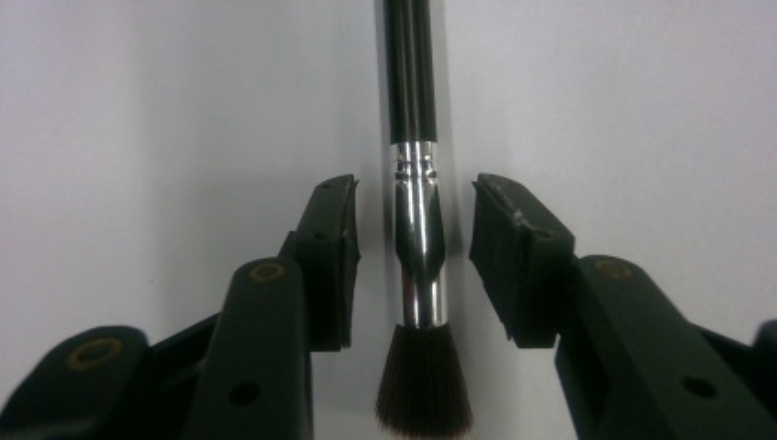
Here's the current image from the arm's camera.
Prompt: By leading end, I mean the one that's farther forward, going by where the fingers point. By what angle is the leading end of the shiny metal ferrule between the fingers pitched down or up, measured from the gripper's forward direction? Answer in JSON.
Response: {"direction": "up", "degrees": 71}

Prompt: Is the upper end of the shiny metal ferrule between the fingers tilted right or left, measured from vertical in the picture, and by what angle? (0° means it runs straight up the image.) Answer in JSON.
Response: {"direction": "left", "degrees": 5}

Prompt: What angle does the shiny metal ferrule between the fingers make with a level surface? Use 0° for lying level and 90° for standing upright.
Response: 5 degrees

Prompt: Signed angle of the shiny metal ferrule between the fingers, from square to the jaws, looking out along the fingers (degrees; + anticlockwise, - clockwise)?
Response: 5

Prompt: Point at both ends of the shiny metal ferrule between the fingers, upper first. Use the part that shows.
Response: column 411, row 142 and column 426, row 327

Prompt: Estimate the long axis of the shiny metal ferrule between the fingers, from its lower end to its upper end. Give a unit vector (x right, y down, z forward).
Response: [-0.08, -1.00, 0.02]

